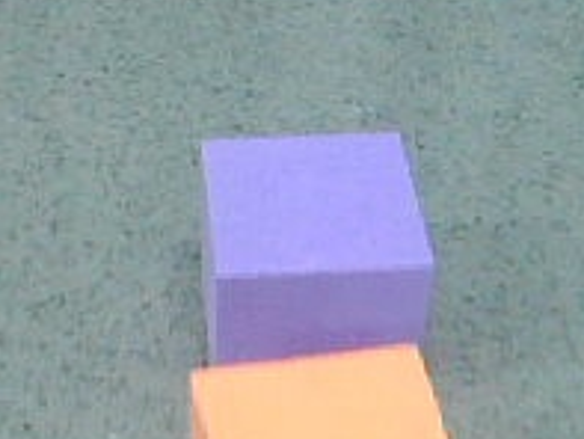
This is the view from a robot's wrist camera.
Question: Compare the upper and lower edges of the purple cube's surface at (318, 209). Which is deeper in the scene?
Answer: the upper edge

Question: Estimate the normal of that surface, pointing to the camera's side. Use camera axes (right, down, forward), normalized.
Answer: x=0.04, y=-0.75, z=-0.66

